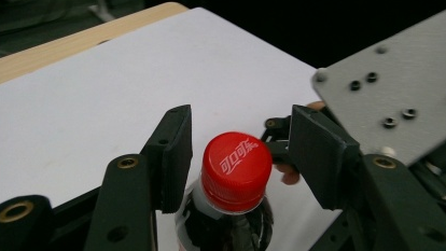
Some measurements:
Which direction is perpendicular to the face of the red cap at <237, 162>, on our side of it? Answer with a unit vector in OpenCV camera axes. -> (0.10, -0.67, -0.74)
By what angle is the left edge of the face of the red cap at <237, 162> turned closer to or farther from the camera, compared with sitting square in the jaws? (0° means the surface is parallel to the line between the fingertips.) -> closer to the camera by 6 degrees
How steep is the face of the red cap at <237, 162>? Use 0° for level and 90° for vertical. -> 4 degrees
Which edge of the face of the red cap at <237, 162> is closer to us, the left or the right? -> the left edge
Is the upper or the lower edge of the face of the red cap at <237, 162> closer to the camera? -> the lower edge
